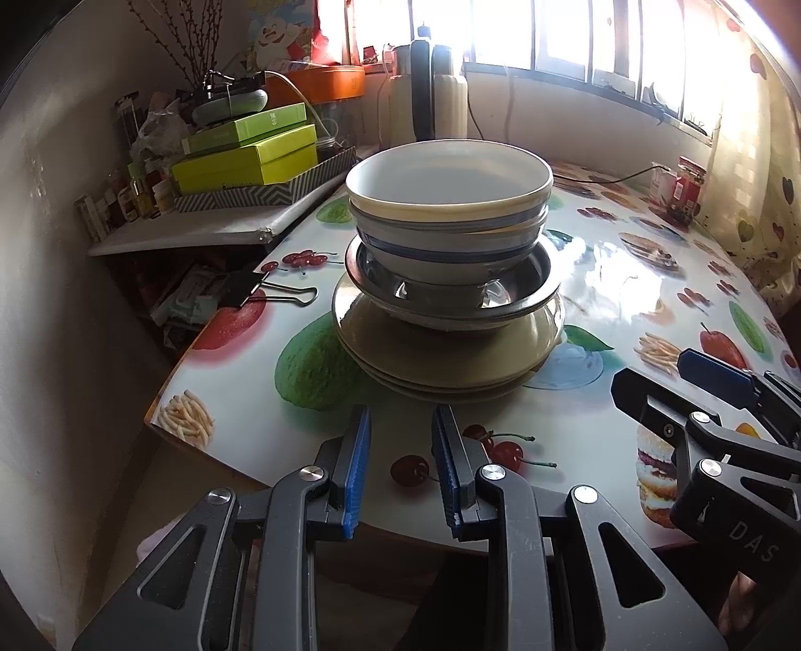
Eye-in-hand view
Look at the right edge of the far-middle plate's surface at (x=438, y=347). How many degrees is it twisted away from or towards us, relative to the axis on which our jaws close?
Towards us by 3 degrees.
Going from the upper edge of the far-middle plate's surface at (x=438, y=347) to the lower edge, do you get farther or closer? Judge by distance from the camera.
Closer.
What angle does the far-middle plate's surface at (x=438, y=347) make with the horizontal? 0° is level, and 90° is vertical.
2 degrees.
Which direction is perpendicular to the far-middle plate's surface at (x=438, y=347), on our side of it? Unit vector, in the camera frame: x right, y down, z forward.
x=-0.04, y=-0.73, z=-0.68
